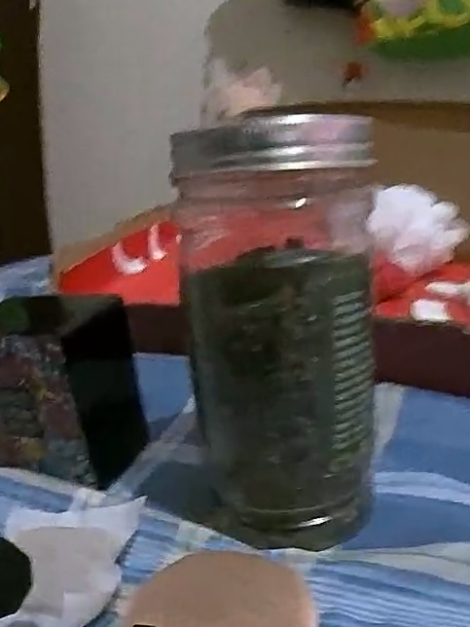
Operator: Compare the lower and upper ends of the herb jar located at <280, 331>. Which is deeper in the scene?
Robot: Lower.
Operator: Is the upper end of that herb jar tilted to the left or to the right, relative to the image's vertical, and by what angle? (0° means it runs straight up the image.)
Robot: 4° left.
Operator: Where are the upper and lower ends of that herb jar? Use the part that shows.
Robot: <270, 114> and <299, 550>
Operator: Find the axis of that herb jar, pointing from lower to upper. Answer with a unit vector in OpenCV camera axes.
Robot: x=-0.10, y=-0.96, z=-0.27
